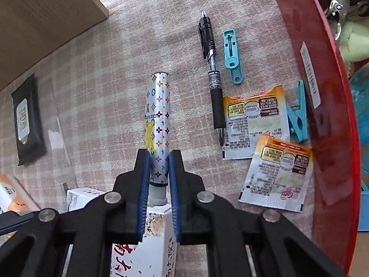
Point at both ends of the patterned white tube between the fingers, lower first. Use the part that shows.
(158, 187) and (158, 72)

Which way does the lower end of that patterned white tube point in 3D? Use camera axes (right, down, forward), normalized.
x=0.02, y=1.00, z=-0.09

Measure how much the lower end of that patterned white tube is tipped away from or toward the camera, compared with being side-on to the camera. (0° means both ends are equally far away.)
toward by 8 deg

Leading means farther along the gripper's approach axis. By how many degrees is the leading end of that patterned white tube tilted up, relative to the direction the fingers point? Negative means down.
60

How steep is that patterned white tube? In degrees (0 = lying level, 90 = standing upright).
0 deg

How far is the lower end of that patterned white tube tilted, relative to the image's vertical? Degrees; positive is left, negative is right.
0

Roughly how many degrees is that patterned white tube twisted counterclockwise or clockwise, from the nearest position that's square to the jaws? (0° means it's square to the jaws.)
0 deg

